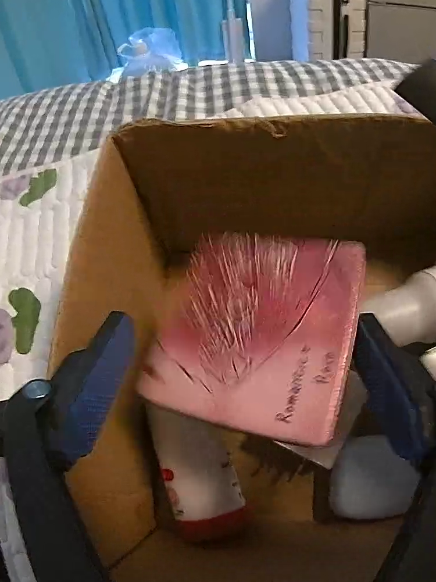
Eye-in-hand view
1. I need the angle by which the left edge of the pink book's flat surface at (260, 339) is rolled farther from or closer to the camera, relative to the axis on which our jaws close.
11° farther
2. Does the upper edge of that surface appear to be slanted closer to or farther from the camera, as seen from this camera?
Farther
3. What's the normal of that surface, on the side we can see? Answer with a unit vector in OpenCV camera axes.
[-0.23, -0.41, -0.88]
